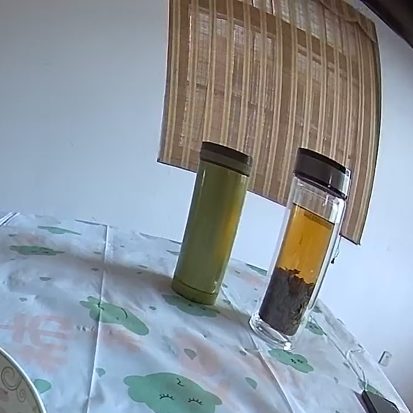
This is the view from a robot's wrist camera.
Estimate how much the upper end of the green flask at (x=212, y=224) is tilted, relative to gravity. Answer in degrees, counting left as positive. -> 0
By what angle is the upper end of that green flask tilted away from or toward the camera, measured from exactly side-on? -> Toward the camera by 6°
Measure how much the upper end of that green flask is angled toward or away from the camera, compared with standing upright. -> Away from the camera by 1°
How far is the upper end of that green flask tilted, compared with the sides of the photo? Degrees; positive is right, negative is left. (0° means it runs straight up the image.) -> 13
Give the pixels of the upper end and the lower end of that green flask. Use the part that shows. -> (x=227, y=147) and (x=191, y=301)
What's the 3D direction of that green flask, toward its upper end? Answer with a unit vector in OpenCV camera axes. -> (0.27, -0.96, -0.06)
